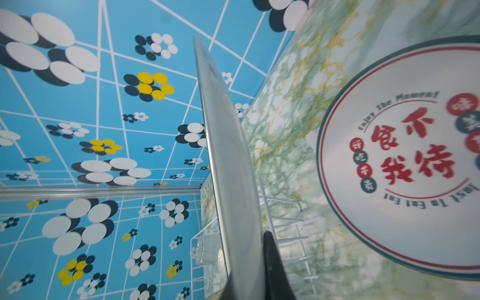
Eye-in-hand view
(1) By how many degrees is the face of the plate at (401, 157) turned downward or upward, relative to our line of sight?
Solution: 3° upward
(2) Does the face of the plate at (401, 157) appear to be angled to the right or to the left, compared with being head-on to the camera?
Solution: to the left
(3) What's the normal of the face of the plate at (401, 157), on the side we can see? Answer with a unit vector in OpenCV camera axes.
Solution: (-0.90, -0.08, -0.43)
